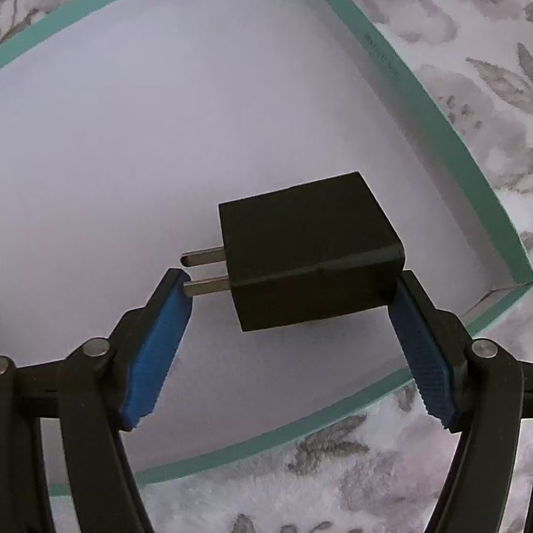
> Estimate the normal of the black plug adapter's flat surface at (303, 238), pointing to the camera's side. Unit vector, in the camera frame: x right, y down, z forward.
x=-0.14, y=-0.62, z=-0.78
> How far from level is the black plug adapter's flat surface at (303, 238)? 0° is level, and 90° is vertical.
31°.
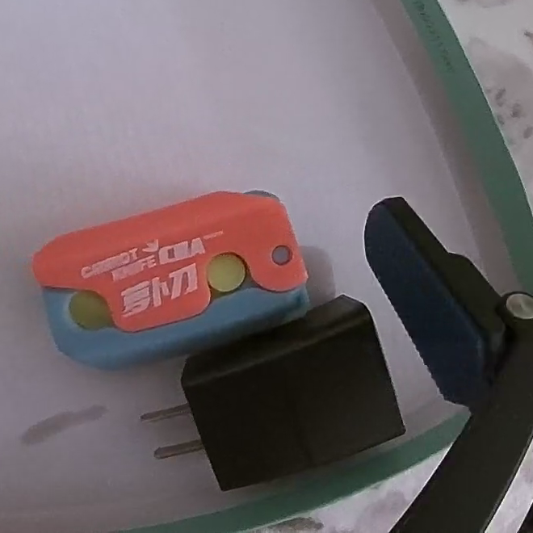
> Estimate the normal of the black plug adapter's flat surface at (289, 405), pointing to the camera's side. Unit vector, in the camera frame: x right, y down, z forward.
x=0.08, y=0.06, z=-1.00
